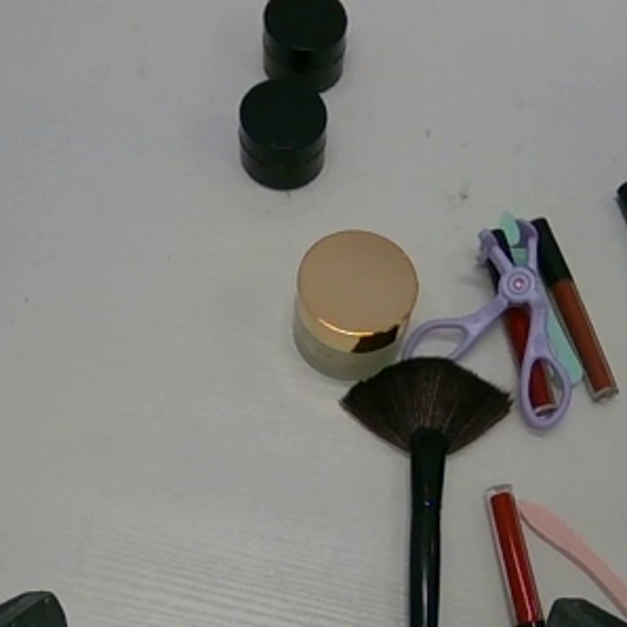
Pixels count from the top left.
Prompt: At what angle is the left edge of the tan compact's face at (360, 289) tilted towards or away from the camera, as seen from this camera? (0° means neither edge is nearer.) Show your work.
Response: Normal (right, down, forward): x=0.06, y=-0.47, z=-0.88
Result: Towards the camera by 7 degrees

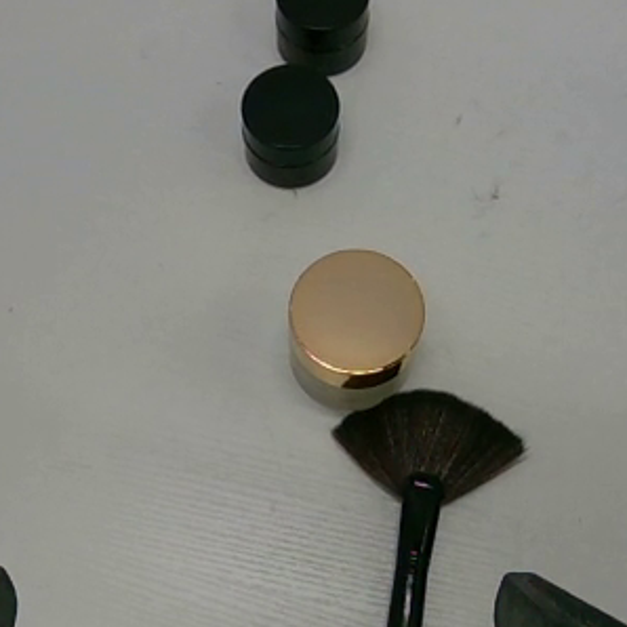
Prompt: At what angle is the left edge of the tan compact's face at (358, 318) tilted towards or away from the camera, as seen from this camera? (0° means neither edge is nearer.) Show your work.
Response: Normal (right, down, forward): x=0.01, y=-0.40, z=-0.92
Result: Towards the camera by 4 degrees

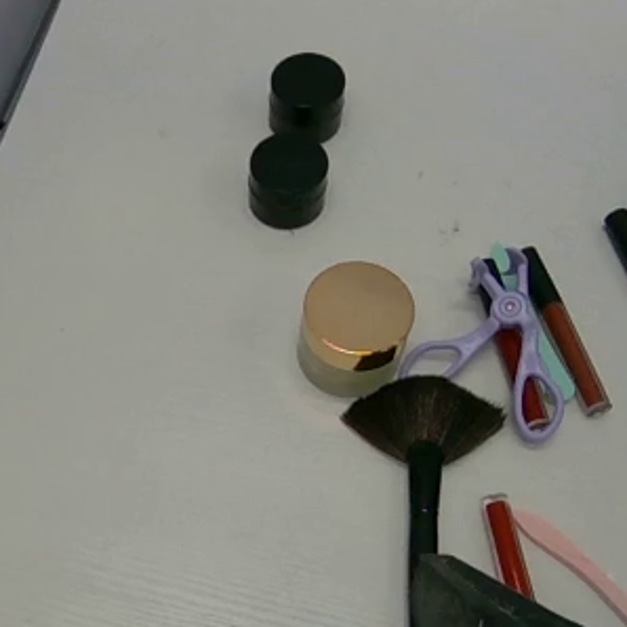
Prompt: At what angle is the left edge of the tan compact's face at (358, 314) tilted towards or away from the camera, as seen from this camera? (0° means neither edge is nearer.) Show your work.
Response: Normal (right, down, forward): x=0.07, y=-0.51, z=-0.86
Result: Towards the camera by 8 degrees

